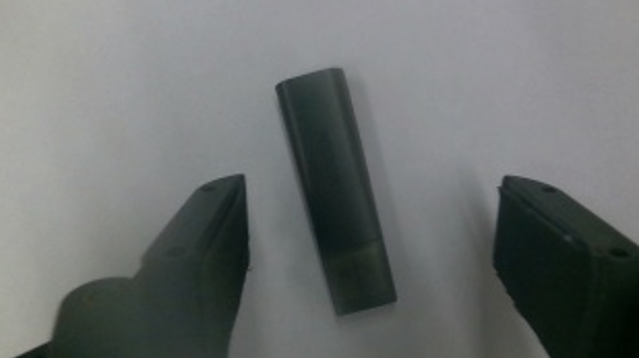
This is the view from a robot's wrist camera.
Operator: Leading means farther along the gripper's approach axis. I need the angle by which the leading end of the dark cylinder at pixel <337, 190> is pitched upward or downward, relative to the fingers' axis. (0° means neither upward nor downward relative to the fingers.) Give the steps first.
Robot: Ends: upper <310, 73>; lower <365, 309>
Axis, lower to upper (right, down, forward): [-0.22, -0.97, 0.07]
Fingers: [0.02, -0.31, 0.95]
Result: Up by 68 deg.
